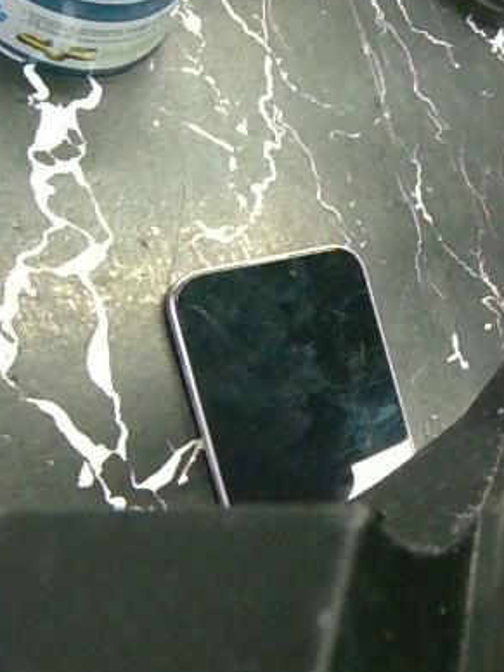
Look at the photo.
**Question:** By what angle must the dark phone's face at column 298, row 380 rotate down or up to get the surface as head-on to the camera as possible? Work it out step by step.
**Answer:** Normal (right, down, forward): (0.24, -0.09, -0.97)
Result: Turn it down by 2°.

